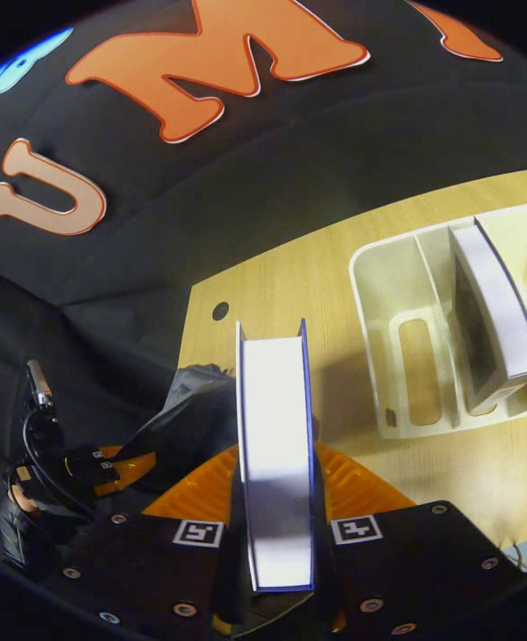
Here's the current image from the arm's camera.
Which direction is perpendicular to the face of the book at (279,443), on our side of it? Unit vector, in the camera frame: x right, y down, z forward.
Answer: (-0.03, -0.41, -0.91)
